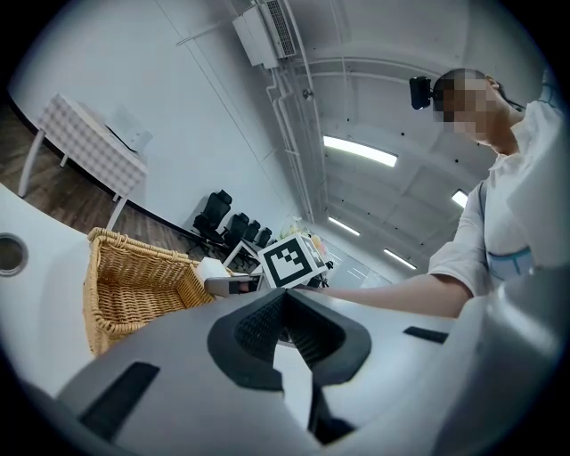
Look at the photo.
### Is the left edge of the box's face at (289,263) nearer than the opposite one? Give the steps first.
Normal (right, down, forward): (-0.20, -0.37, -0.91)
Result: no

